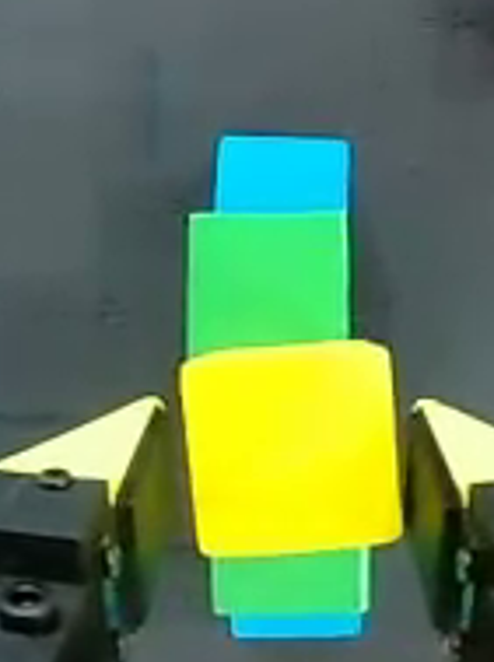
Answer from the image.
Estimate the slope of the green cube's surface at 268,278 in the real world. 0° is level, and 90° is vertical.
2 deg
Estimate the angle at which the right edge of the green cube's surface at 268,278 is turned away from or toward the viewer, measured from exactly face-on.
toward the viewer by 3 deg
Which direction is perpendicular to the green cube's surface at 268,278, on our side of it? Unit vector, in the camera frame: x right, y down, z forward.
[-0.07, -0.01, -1.00]
